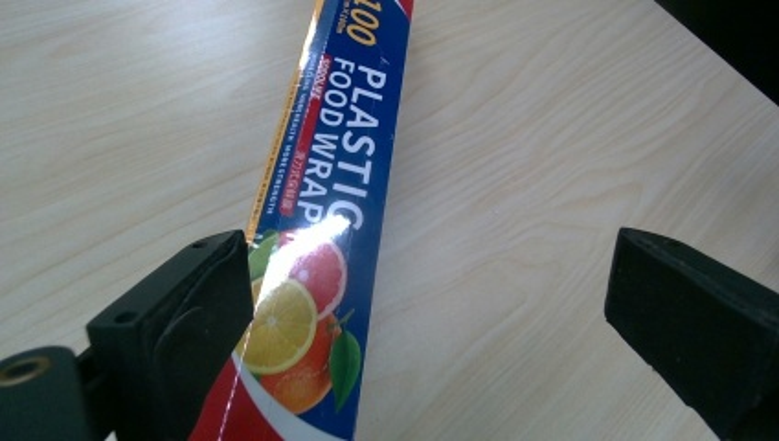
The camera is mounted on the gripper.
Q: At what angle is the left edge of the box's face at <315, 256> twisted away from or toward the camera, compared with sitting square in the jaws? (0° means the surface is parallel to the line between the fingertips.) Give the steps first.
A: Normal (right, down, forward): x=0.26, y=-0.39, z=-0.89
Line between the fingertips: x=1.00, y=0.00, z=0.00
Result: 15° toward the camera
